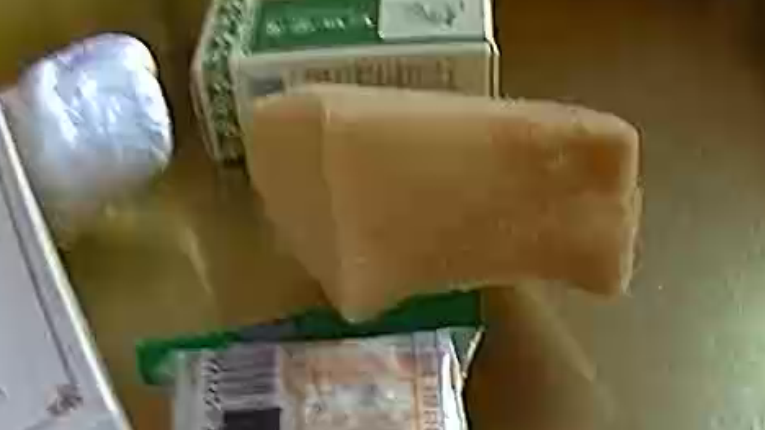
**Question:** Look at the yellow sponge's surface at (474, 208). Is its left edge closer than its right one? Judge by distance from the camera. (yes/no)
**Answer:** yes

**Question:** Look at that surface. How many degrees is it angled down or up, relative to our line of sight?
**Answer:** 7 deg down

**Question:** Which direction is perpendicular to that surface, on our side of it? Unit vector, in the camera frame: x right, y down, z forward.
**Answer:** (0.26, 0.12, -0.96)

